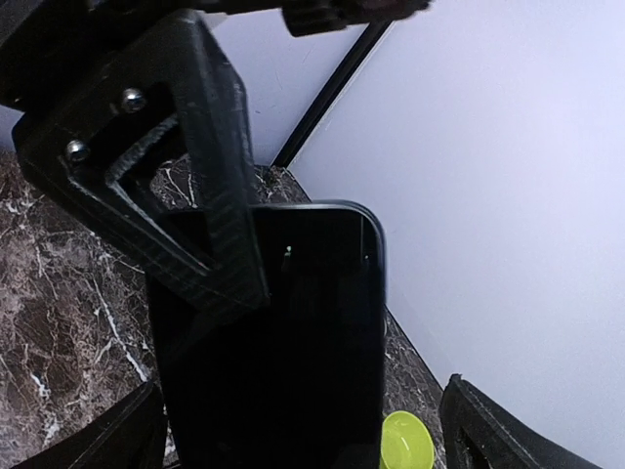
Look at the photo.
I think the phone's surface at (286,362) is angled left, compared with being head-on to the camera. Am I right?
Yes
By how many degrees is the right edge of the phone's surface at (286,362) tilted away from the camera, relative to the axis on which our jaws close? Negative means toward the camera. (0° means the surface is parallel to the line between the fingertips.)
-6
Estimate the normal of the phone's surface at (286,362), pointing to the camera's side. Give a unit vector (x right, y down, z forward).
[-0.08, 0.01, -1.00]
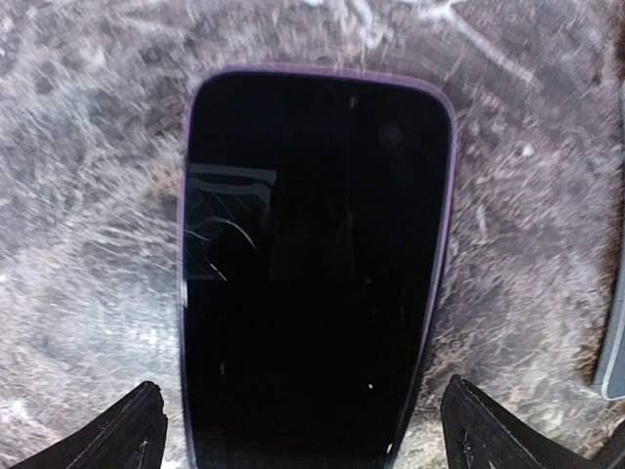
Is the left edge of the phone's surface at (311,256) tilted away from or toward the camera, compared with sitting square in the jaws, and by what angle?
Toward by 2 deg
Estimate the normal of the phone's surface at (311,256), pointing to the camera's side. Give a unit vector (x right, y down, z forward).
[0.05, 0.18, -0.98]
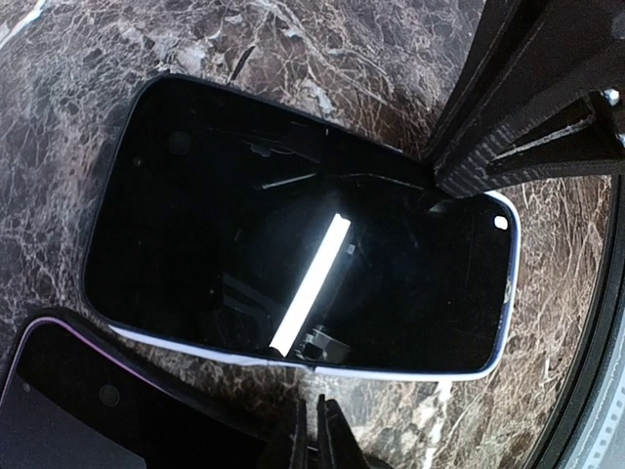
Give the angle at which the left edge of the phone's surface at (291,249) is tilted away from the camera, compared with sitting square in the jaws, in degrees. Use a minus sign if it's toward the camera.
-13
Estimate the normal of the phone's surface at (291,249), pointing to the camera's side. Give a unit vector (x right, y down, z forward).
[0.23, -0.08, -0.97]
